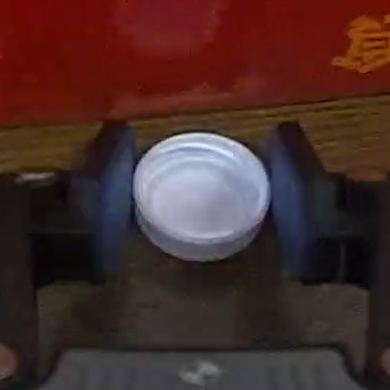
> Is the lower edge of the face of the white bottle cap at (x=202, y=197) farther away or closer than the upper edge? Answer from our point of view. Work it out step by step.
Normal (right, down, forward): x=0.06, y=-0.47, z=-0.88
Result: closer
